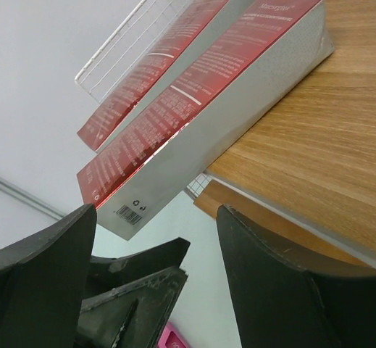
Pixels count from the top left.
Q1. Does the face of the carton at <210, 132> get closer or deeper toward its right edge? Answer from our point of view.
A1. deeper

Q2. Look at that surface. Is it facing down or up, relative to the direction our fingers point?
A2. up

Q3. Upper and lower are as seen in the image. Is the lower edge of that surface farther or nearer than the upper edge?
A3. farther

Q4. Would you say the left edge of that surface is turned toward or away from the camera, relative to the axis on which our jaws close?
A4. toward

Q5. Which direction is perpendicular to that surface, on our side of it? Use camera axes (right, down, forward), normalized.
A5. x=0.44, y=0.50, z=-0.75

